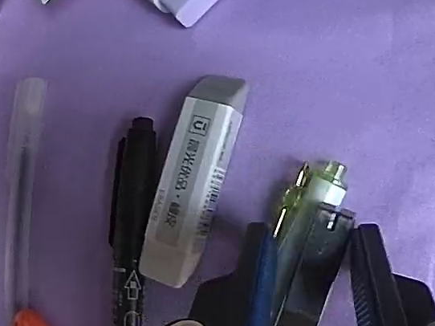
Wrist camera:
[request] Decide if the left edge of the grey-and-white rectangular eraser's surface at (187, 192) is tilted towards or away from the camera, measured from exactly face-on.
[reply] Away
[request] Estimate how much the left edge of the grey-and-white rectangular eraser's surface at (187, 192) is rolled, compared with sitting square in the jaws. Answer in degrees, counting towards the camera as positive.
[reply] -14
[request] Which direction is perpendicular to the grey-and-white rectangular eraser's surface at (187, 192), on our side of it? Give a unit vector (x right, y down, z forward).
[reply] [-0.41, -0.17, -0.90]
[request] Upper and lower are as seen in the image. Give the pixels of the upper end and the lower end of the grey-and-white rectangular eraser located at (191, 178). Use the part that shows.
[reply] (227, 74) and (159, 284)
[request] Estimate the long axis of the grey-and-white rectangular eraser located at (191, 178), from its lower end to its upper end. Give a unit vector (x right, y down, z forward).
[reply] [0.31, -0.95, 0.06]
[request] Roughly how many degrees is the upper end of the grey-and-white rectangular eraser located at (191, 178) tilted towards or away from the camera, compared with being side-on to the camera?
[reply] 1° away
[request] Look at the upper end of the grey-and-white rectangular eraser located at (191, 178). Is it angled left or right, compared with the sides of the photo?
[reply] Right
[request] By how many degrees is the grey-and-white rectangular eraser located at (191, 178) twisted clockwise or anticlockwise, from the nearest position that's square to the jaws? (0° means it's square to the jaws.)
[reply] 19° clockwise
